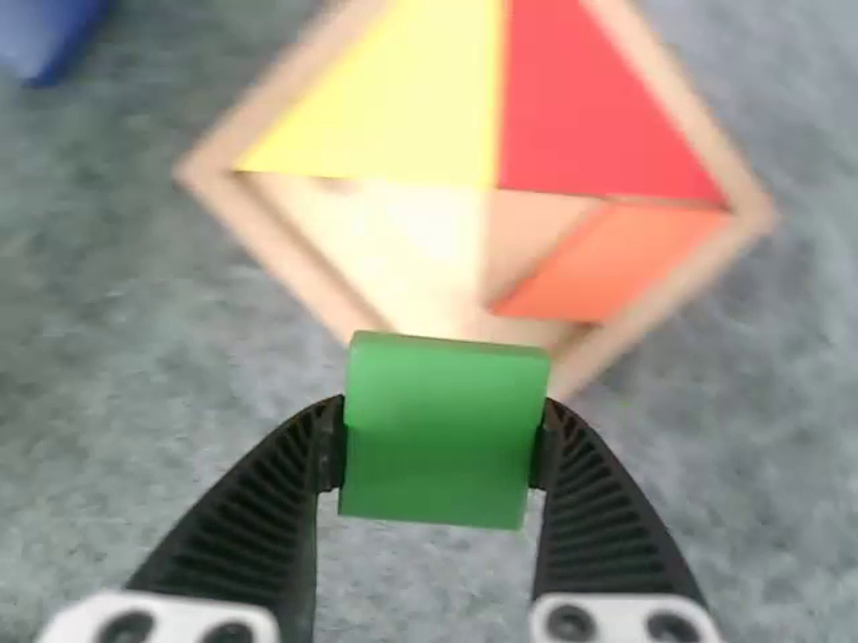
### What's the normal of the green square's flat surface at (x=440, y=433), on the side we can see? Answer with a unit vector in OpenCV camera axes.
x=0.04, y=0.17, z=-0.99

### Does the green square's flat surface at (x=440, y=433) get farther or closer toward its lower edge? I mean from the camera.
farther

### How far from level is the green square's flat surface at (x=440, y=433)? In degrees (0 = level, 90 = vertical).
5°

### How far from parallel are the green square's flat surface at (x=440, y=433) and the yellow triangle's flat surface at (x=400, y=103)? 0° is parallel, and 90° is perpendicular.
6°

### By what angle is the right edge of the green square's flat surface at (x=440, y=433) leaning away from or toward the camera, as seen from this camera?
away by 3°

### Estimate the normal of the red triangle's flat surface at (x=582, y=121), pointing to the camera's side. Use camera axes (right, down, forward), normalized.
x=0.04, y=0.26, z=-0.96

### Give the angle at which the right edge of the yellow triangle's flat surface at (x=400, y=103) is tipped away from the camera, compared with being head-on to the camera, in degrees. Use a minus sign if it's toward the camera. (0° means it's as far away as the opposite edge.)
0

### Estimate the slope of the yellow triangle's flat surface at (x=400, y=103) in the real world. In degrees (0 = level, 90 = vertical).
2°

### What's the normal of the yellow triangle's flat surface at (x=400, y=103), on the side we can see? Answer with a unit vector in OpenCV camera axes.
x=0.05, y=0.27, z=-0.96

